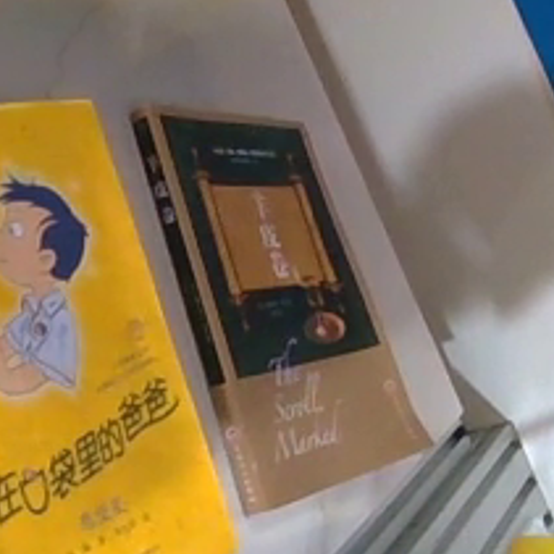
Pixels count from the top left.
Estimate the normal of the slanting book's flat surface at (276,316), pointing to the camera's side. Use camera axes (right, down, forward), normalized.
[0.76, -0.32, -0.57]
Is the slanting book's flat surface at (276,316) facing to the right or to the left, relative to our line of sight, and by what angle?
to the right by 53°
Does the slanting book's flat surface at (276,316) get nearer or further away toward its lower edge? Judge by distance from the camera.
nearer
